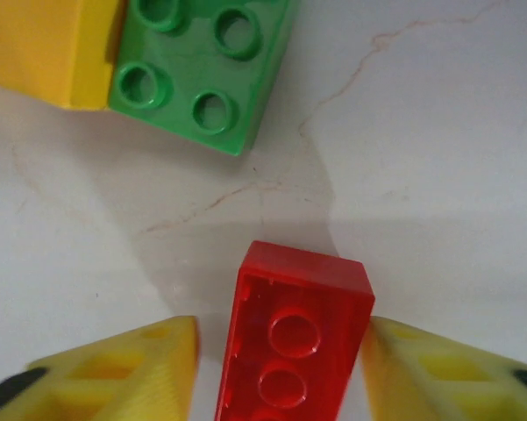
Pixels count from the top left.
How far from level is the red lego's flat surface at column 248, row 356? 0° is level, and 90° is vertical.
1°
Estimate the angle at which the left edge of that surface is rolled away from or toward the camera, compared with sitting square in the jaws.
4° away from the camera
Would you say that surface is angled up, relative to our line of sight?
no
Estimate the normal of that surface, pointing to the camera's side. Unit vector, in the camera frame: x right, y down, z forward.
(-0.11, 0.26, -0.96)
